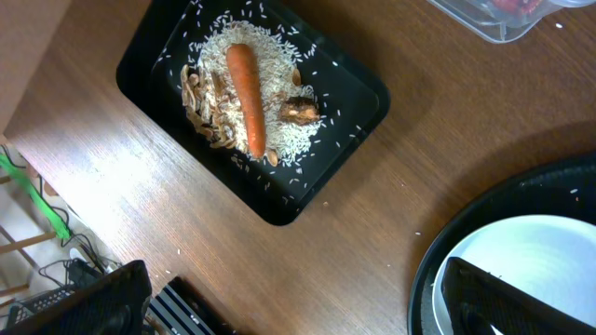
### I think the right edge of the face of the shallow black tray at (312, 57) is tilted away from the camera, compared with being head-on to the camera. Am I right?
no

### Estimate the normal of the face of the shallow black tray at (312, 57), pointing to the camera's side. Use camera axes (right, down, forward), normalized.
(-0.25, 0.17, -0.96)

